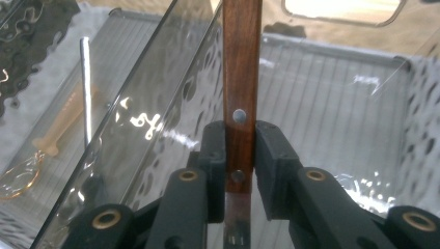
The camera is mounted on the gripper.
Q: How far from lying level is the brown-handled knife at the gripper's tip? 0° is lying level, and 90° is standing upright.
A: 34 degrees.
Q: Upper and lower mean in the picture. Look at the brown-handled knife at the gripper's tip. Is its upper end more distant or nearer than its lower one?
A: Nearer.
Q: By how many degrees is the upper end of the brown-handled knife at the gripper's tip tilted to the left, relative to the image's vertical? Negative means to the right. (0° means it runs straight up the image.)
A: -2
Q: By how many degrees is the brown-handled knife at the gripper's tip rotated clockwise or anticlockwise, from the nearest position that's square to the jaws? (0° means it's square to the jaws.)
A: 0 degrees.
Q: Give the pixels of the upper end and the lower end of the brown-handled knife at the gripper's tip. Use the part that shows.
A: 243,0 and 236,248
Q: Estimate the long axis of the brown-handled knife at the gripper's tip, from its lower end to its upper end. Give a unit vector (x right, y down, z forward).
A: (0.01, -0.98, -0.21)
